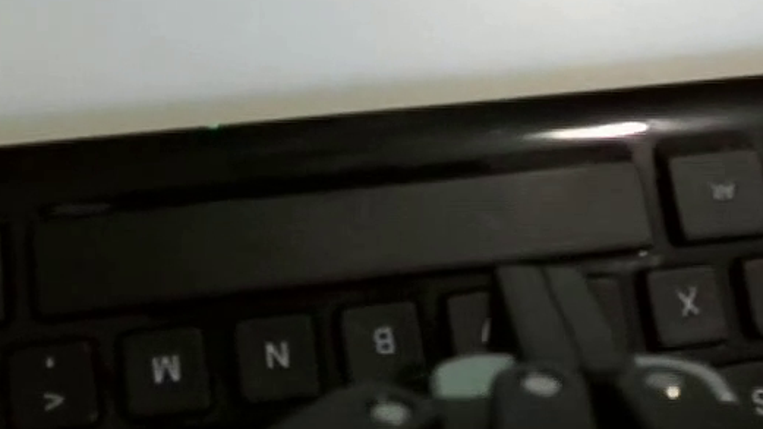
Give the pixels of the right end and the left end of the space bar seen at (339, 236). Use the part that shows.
(646, 199) and (32, 273)
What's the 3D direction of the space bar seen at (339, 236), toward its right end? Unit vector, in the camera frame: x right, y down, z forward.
(0.98, -0.12, 0.17)
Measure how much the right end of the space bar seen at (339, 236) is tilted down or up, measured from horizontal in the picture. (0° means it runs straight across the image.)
7° up
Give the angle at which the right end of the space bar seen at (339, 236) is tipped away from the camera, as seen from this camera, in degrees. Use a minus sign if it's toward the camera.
8
